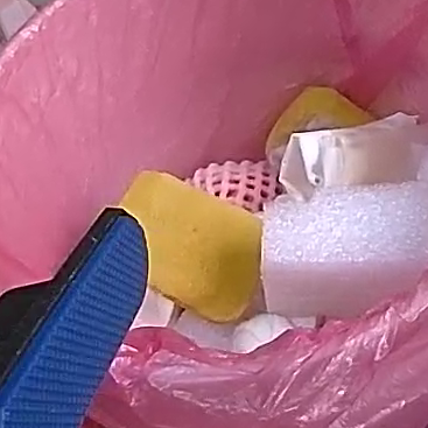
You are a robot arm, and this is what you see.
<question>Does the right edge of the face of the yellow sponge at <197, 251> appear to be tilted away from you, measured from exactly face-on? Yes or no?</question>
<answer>No.</answer>
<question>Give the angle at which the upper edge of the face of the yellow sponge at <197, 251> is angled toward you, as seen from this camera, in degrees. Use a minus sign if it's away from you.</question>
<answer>-1</answer>
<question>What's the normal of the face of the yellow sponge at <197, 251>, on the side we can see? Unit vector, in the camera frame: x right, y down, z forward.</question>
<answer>x=-0.15, y=-0.06, z=-0.99</answer>
